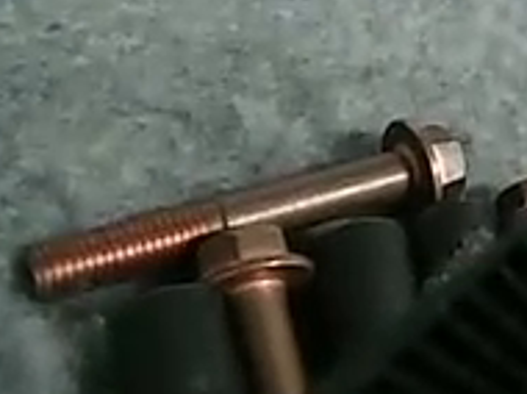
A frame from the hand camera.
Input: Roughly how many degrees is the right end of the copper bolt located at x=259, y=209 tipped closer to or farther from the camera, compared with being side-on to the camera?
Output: farther by 15 deg
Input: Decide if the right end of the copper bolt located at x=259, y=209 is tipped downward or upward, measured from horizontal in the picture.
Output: up
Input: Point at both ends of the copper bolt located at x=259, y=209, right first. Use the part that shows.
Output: x=465, y=153 and x=26, y=272
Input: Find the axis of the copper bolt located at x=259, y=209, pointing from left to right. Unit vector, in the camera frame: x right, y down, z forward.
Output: (0.94, -0.24, 0.25)
